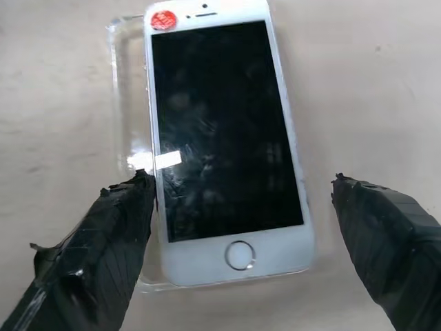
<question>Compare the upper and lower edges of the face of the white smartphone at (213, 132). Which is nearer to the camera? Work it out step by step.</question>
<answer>Normal (right, down, forward): [0.02, -0.23, -0.97]
Result: the lower edge</answer>
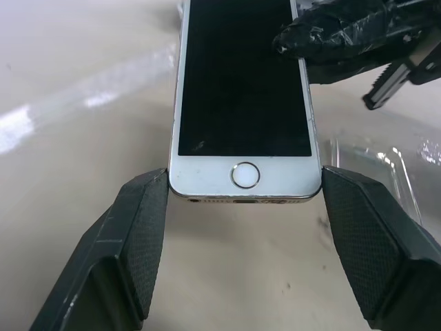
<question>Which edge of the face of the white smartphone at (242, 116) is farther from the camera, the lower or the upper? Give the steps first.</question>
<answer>Normal (right, down, forward): [-0.05, -0.34, -0.94]
Result: the upper edge</answer>
